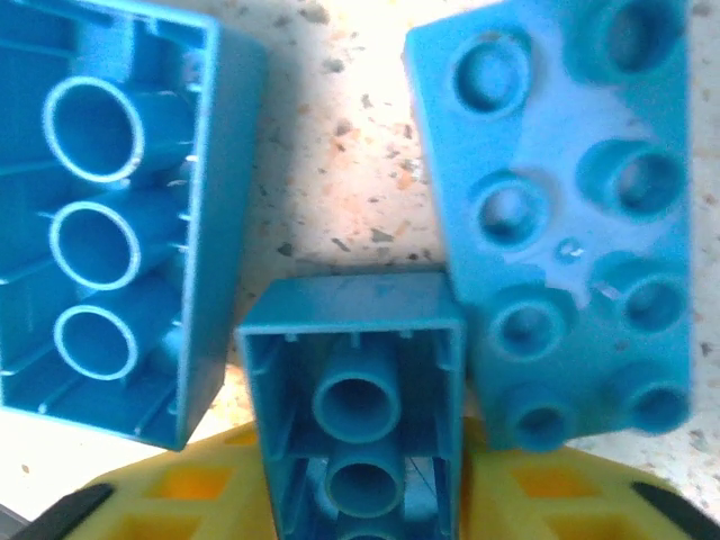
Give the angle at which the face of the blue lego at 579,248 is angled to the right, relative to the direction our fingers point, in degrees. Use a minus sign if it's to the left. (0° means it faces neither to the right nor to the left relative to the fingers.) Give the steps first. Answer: Normal (right, down, forward): [-0.10, 0.29, -0.95]
Fingers: [0.01, -0.43, 0.90]
Result: -5
